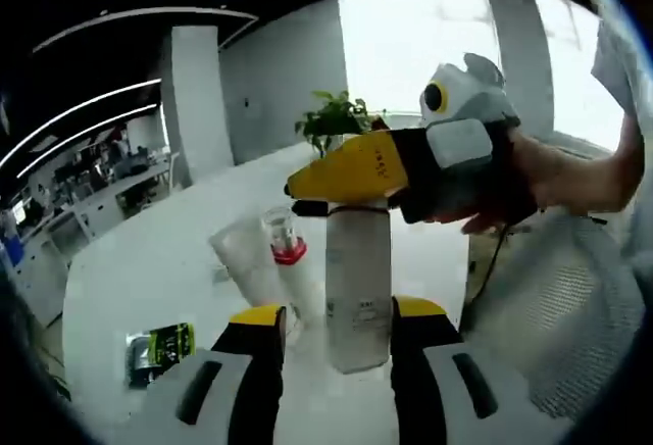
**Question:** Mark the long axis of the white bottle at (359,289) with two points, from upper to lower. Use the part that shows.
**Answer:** (355,203) and (359,372)

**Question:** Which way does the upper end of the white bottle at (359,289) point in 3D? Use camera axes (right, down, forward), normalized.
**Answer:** x=-0.03, y=-0.99, z=0.14

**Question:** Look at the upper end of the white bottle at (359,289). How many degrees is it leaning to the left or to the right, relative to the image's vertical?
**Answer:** to the left by 1°

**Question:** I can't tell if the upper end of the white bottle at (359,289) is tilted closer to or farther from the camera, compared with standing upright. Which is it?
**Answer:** farther from the camera

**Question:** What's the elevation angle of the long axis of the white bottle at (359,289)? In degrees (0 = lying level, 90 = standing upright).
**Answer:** 51°

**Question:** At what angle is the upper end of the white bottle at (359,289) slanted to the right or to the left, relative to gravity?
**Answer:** 0°

